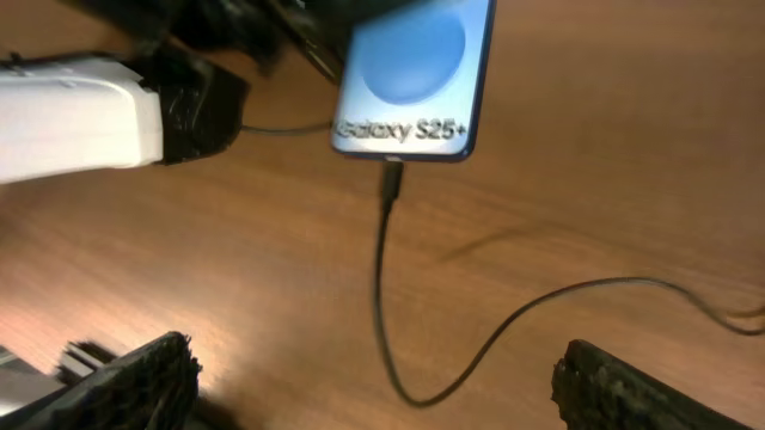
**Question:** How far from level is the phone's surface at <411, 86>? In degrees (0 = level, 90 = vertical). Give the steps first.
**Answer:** Normal (right, down, forward): (-0.40, -0.22, -0.89)
Up: (-0.26, -0.34, -0.91)
Result: 11°

